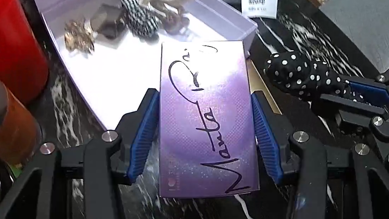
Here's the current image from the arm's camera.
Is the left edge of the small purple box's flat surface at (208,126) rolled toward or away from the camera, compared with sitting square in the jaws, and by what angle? toward the camera by 2 deg
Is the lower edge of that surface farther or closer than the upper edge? closer
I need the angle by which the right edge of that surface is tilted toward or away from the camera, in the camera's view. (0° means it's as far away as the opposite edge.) away from the camera by 5 deg
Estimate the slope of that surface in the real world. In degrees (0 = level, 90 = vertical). 14 deg
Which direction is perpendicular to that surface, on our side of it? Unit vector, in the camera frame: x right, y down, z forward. [0.02, -0.22, -0.98]
